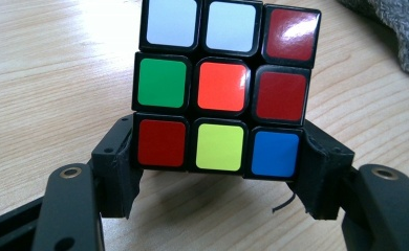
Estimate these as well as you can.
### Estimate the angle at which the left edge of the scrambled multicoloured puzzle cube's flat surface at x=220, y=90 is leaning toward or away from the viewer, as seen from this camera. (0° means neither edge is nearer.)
toward the viewer by 7°

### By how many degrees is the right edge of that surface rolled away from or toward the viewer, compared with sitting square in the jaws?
toward the viewer by 1°

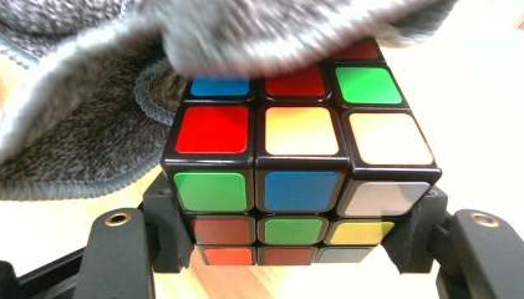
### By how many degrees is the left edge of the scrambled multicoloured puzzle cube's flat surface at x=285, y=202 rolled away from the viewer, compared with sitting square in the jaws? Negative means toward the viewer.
0

